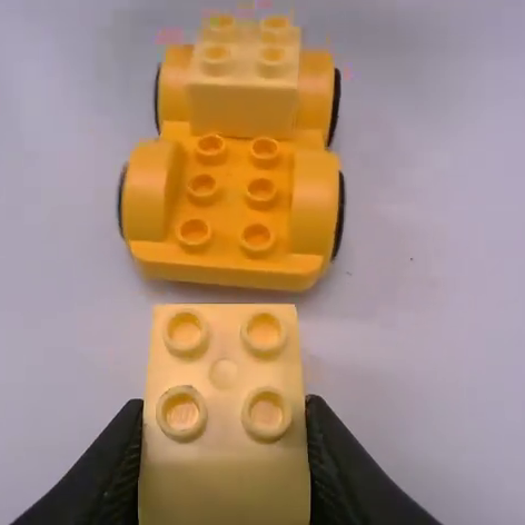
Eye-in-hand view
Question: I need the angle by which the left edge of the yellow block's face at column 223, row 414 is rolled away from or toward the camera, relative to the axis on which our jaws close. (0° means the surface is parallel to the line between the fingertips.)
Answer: toward the camera by 1°

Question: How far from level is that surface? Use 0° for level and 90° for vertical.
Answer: 4°

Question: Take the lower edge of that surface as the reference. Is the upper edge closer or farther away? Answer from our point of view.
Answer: farther away

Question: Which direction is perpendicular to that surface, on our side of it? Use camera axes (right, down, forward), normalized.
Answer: (0.08, -0.49, -0.87)

